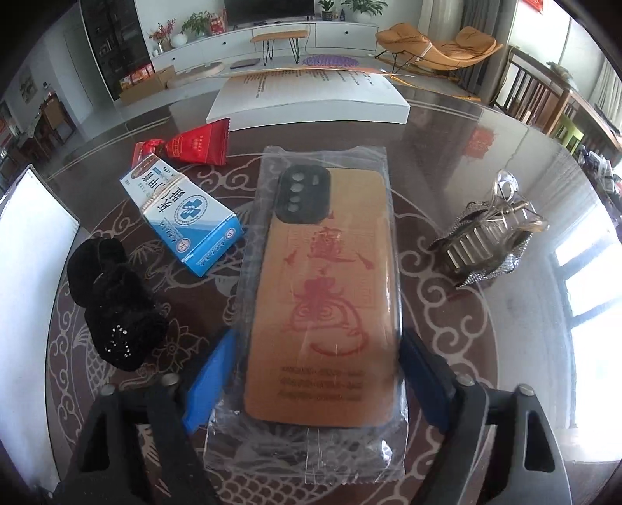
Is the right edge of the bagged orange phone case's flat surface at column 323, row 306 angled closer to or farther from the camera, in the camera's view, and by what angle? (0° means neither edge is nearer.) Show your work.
Normal (right, down, forward): x=-0.07, y=-0.46, z=-0.88
Result: 1 deg closer to the camera
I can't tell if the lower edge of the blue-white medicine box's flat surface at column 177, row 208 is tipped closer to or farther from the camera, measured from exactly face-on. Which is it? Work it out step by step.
Normal (right, down, forward): x=-0.03, y=-0.49, z=-0.87
Result: Closer to the camera
